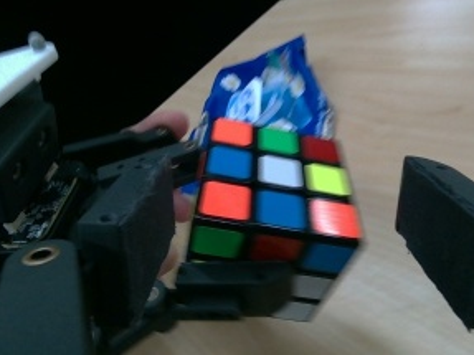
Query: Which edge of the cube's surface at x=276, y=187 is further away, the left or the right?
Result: The right edge.
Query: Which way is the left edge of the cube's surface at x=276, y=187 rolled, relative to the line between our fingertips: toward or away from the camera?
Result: Toward.
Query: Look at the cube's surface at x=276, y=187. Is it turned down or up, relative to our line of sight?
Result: Up.
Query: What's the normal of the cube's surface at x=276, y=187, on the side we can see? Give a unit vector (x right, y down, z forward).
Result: (0.14, -0.71, -0.68)
